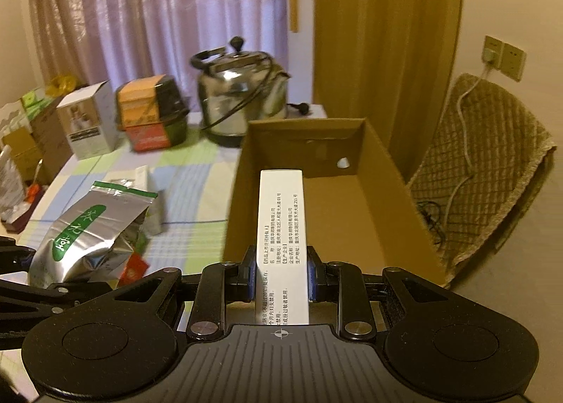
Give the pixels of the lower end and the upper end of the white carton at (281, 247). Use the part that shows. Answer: (284, 325) and (279, 169)
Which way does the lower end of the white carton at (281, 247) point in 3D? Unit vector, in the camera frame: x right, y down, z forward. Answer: (0.03, 0.85, -0.53)
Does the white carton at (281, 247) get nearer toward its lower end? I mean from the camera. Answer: Yep.
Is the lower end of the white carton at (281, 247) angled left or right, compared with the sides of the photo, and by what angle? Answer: Right by 2°.
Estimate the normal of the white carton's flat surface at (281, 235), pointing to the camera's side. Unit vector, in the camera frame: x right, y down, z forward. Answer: (-0.02, -0.53, -0.85)
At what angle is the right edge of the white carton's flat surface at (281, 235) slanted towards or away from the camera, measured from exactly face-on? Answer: Towards by 1°.
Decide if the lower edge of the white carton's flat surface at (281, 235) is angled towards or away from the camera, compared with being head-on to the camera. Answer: Towards.
